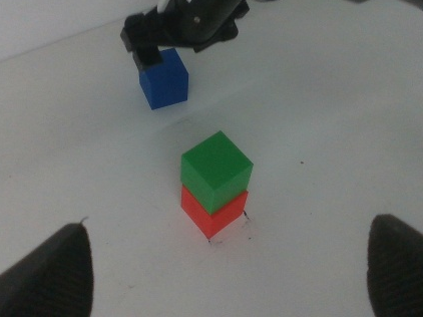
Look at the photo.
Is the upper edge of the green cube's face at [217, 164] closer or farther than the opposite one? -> Farther
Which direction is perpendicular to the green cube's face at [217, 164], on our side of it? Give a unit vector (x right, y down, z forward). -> x=0.05, y=-0.49, z=-0.87
